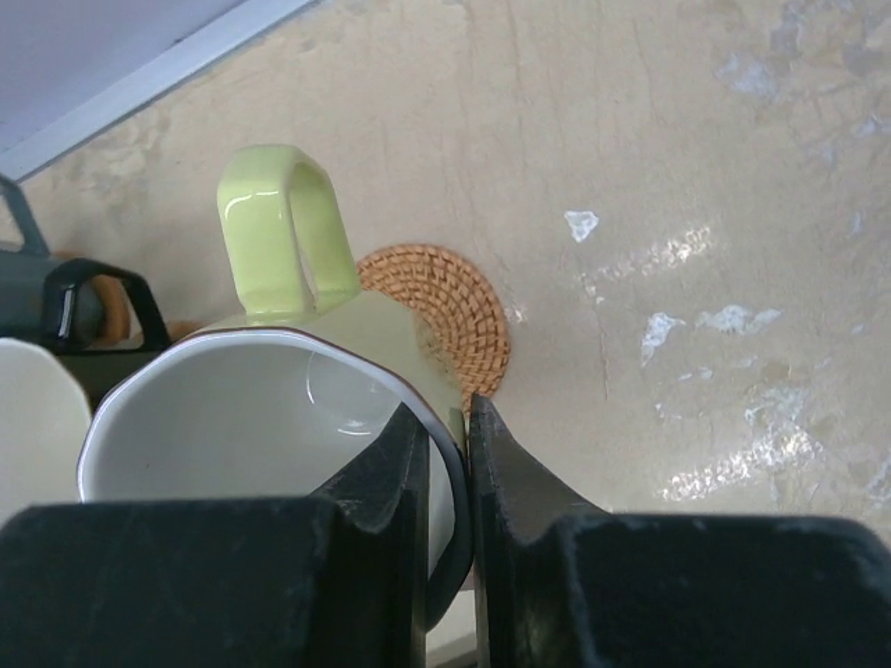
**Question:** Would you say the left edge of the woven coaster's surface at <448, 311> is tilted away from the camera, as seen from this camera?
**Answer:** Yes

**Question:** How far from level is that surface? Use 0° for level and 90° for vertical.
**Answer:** 1 deg

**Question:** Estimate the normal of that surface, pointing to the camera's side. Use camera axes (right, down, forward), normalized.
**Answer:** x=-0.18, y=0.02, z=-0.98

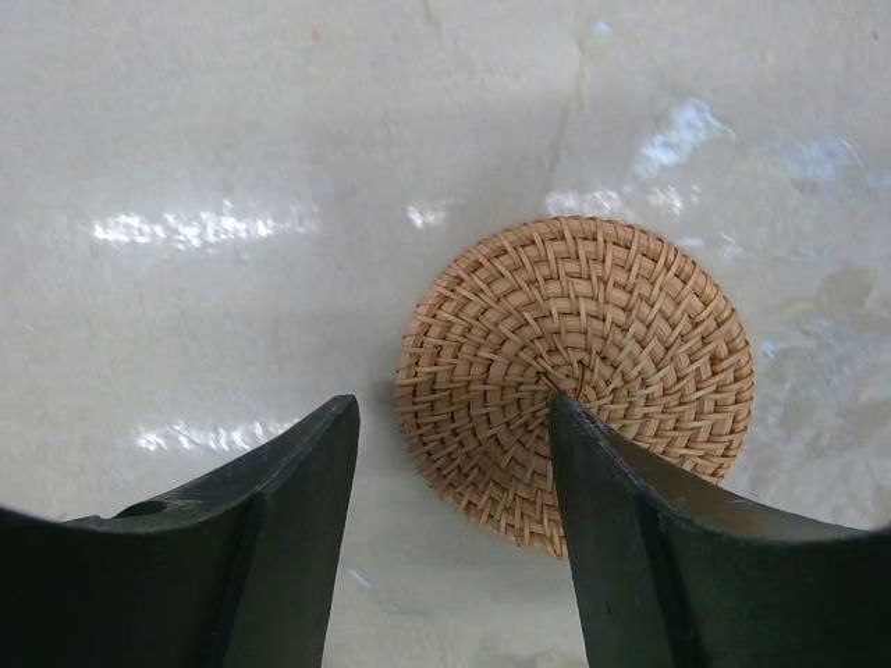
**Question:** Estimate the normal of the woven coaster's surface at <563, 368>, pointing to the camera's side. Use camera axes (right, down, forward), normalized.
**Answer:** x=-0.11, y=0.12, z=-0.99

